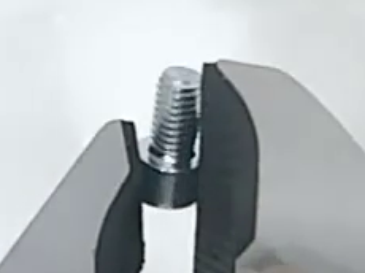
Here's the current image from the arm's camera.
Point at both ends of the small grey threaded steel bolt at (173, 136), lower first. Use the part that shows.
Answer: (167, 209) and (179, 65)
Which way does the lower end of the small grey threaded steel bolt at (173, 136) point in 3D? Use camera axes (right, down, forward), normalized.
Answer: (-0.08, 0.98, -0.18)
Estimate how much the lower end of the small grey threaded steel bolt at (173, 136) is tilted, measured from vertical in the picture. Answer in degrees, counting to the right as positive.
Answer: -5
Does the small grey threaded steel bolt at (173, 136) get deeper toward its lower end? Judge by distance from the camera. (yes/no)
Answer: no
